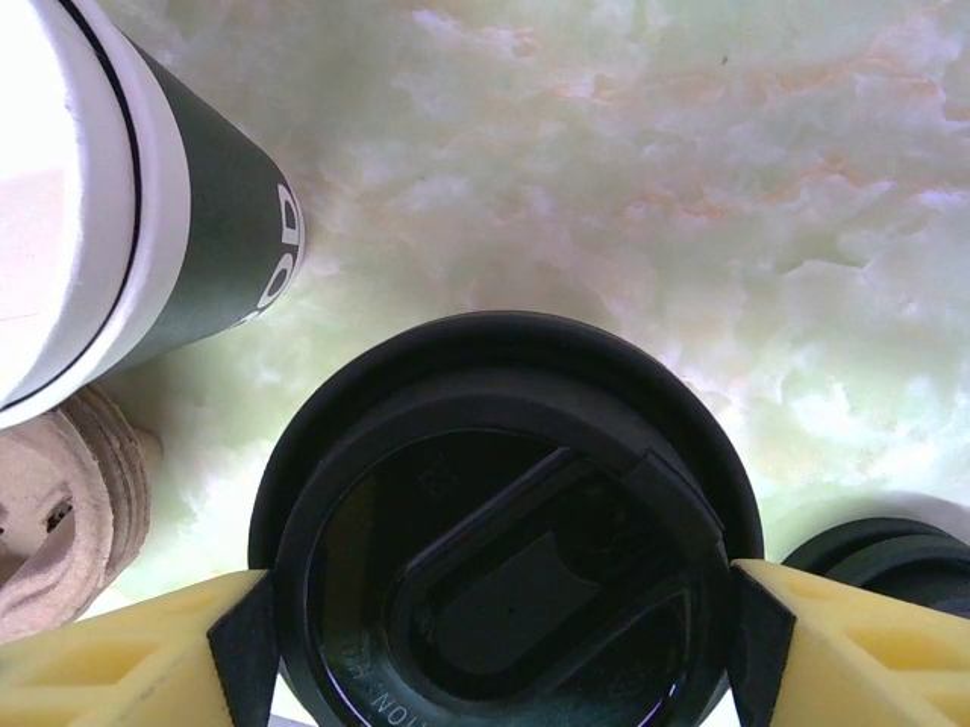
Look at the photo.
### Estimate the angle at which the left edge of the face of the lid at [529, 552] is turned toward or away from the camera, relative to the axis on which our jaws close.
4 deg away from the camera

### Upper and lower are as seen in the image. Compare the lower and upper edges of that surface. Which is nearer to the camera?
The upper edge

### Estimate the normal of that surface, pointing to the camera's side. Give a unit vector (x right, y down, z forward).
[-0.09, 0.11, -0.99]

